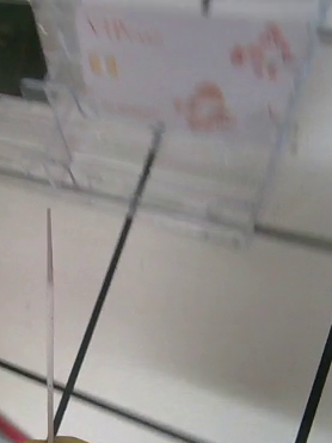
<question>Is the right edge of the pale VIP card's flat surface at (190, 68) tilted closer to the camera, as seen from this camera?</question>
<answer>yes</answer>
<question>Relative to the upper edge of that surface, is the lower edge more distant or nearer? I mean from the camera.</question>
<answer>more distant</answer>
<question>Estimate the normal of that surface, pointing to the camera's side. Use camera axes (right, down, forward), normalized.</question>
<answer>x=-0.33, y=0.75, z=-0.57</answer>
